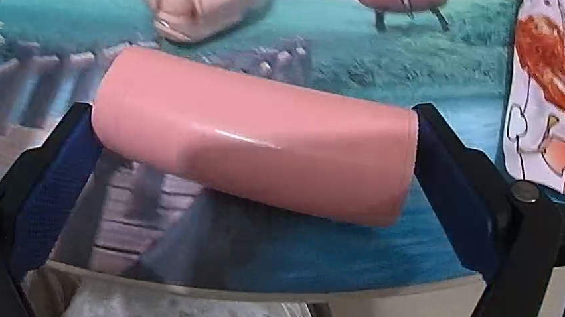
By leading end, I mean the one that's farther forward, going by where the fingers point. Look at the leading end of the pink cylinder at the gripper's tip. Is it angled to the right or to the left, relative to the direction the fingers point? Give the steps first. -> Ends: left (99,86); right (411,179)
Axis, right to left (right, down, forward): (-0.96, -0.28, 0.07)
Fingers: (-0.07, -0.62, 0.78)
Result: left
